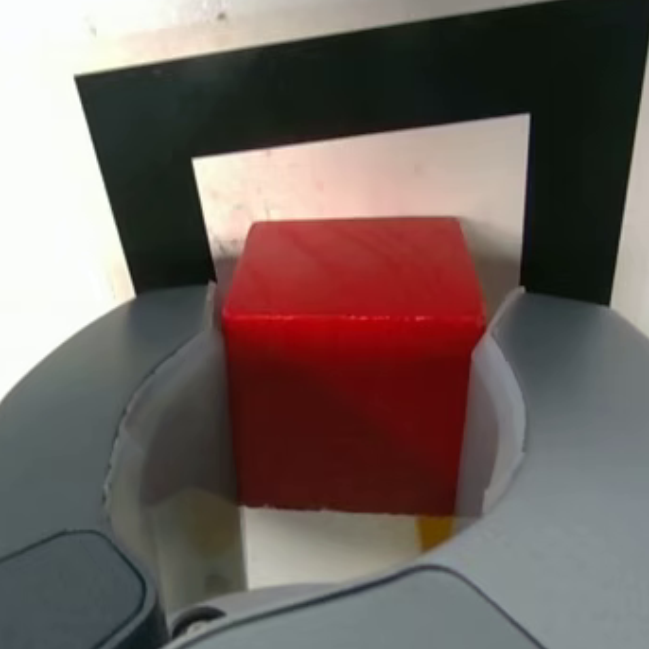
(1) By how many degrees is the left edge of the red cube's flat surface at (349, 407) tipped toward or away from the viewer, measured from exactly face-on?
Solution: 2° away
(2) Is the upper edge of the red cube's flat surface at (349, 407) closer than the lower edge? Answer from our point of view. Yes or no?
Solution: yes
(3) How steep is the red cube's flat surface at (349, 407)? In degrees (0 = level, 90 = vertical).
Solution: 10°
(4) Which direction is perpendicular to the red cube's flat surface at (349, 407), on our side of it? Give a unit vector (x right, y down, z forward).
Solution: [-0.06, 0.43, -0.90]
